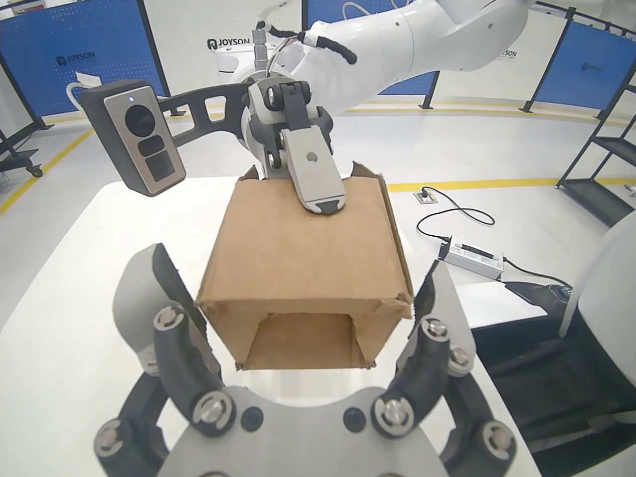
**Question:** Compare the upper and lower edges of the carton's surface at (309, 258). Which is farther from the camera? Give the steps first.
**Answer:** Normal (right, down, forward): [0.02, -0.63, -0.77]
Result: Upper

